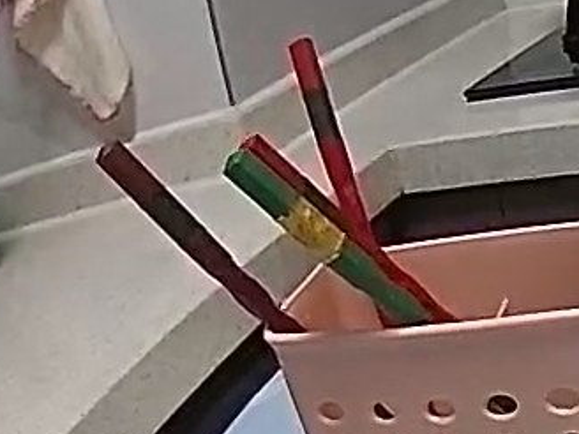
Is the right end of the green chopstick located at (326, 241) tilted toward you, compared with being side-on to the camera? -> Nope
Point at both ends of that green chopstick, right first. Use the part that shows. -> (424, 328) and (229, 155)
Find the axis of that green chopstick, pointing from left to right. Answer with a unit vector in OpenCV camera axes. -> (0.73, 0.63, 0.28)
